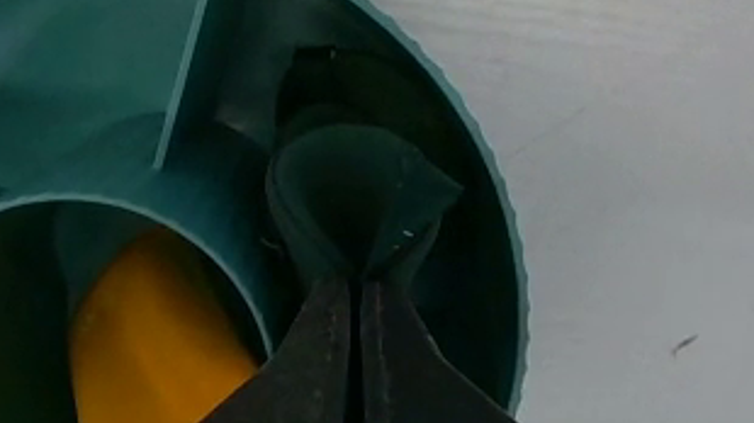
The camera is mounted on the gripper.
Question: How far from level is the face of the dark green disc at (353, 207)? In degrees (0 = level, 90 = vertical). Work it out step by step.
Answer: Normal (right, down, forward): x=0.11, y=-0.68, z=-0.73
Up: x=0.05, y=0.22, z=-0.97
Result: 56°

